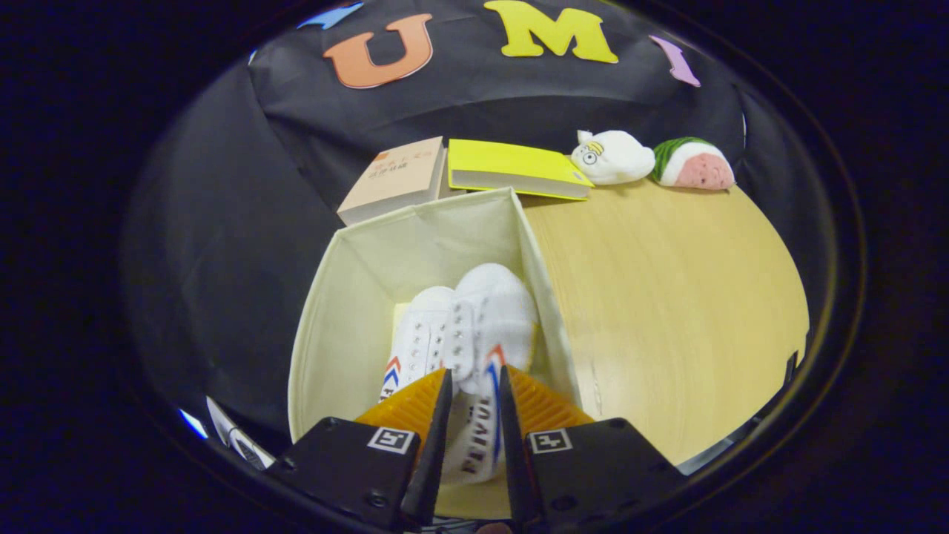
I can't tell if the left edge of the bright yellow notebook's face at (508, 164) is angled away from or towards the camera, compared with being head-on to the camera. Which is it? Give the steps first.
Normal (right, down, forward): [0.13, -0.58, -0.81]
Result: Towards
